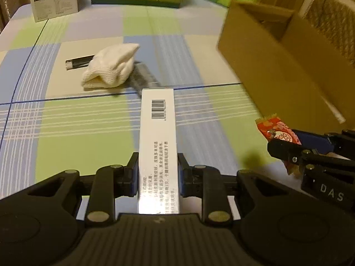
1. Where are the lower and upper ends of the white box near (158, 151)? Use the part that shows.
(159, 213) and (157, 88)
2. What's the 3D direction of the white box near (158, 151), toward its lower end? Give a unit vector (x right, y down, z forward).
(0.06, 0.89, -0.45)
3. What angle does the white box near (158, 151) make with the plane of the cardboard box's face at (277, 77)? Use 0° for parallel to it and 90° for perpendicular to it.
14°
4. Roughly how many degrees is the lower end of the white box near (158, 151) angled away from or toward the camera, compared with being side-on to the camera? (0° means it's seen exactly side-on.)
24° toward the camera
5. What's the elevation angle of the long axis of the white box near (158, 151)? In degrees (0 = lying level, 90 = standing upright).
3°
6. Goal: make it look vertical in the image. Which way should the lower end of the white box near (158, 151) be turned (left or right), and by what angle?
Turn it 1° left
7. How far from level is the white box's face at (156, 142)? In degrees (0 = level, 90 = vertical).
8°
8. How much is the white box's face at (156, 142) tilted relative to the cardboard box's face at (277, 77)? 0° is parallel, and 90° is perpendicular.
85°
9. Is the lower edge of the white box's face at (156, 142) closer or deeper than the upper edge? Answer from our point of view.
Closer
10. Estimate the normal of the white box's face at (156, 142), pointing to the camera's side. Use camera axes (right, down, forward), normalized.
(0.05, -0.46, -0.88)
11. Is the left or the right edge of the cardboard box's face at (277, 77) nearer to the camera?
The right edge
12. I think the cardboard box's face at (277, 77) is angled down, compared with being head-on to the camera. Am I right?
Yes
